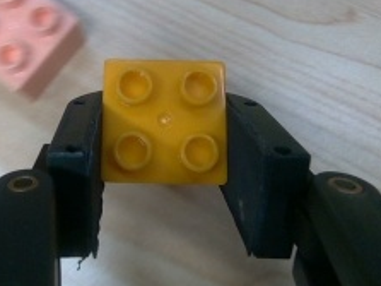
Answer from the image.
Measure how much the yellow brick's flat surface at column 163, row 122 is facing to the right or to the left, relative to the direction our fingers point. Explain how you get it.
Normal (right, down, forward): [0.16, 0.05, -0.99]
Fingers: [-0.17, -0.40, 0.90]
Result: 2 deg left.
